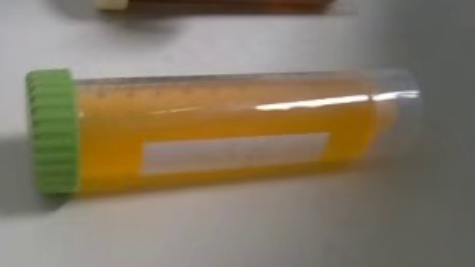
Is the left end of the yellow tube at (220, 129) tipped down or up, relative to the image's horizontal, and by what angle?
Down by 4°

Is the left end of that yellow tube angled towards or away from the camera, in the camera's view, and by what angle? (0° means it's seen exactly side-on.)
Towards by 25°

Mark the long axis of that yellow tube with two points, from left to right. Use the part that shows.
(32, 142) and (420, 115)

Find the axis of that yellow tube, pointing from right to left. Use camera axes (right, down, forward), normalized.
[-0.91, 0.06, -0.41]

